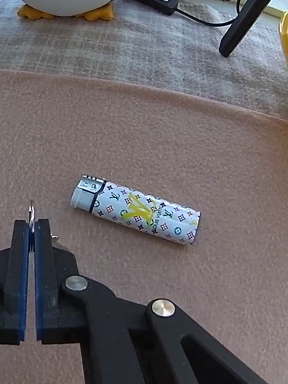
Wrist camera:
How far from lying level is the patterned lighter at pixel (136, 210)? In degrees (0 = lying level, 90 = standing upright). 1°.
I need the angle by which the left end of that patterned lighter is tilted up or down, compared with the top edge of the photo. Up by 20°.
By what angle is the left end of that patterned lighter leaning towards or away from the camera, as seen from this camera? 0°.
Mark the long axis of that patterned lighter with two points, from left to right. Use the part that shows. (75, 187) and (197, 232)
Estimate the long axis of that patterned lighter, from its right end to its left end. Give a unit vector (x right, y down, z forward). [-0.94, -0.34, -0.01]
